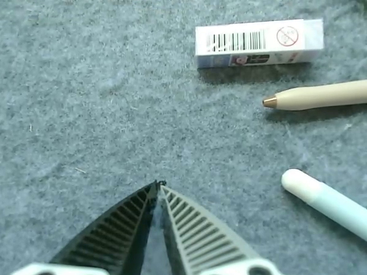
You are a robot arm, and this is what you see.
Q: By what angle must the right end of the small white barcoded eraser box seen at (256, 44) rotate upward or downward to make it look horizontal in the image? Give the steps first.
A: Ends: right (324, 41); left (195, 47)
Result: turn it 3 degrees downward
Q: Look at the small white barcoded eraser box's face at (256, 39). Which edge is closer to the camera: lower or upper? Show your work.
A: Normal (right, down, forward): x=-0.10, y=-0.13, z=-0.99
Result: the lower edge
